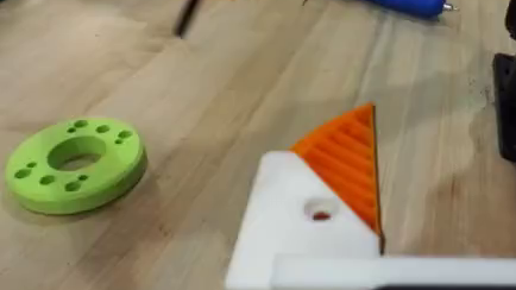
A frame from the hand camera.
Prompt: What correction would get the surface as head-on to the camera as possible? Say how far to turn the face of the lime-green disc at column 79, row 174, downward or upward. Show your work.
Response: Normal (right, down, forward): (-0.04, -0.72, -0.69)
Result: turn it down by 45 degrees

